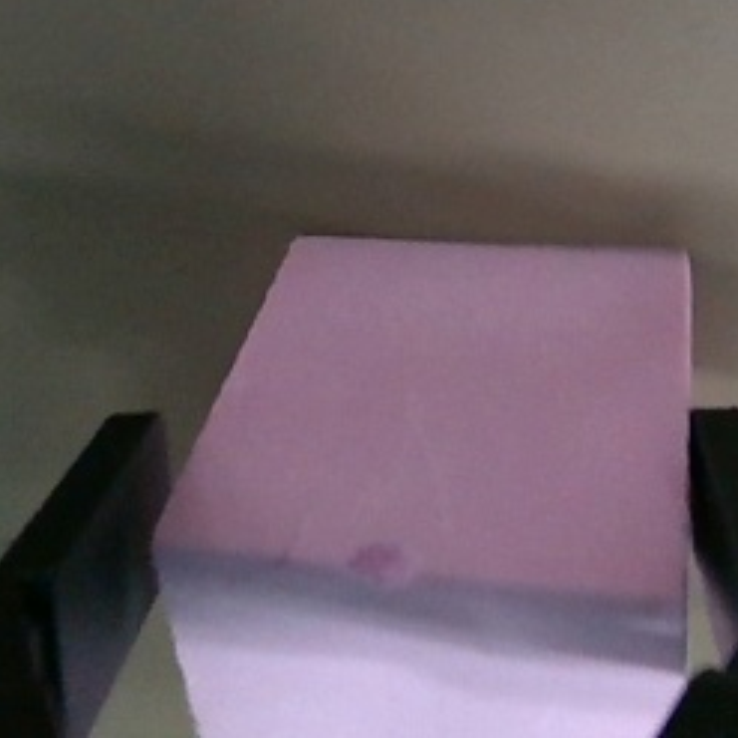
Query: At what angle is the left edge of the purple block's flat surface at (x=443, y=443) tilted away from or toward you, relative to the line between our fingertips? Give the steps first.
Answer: Normal (right, down, forward): (-0.08, -0.74, -0.67)
Line between the fingertips: (0.99, 0.00, -0.11)
Result: 0°
